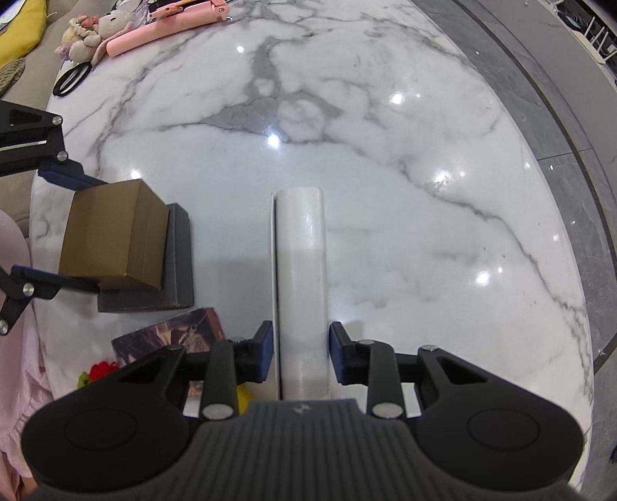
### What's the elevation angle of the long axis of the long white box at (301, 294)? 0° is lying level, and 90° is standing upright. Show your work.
Ends: upper (297, 187); lower (304, 400)
Axis, lower to upper (right, down, forward): (-0.04, -0.97, 0.25)
Up: (0.02, -0.21, -0.98)
Result: 3 deg.

